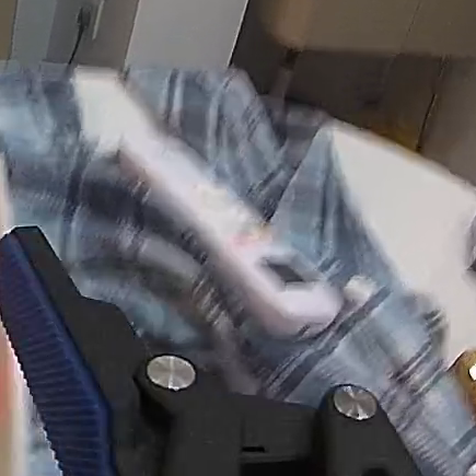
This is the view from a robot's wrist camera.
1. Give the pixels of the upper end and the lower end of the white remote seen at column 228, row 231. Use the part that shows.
column 133, row 127 and column 316, row 337
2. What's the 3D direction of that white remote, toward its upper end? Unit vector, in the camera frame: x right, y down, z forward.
(-0.52, -0.55, 0.65)
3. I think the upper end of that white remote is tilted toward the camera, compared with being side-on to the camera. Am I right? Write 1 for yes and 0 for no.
0
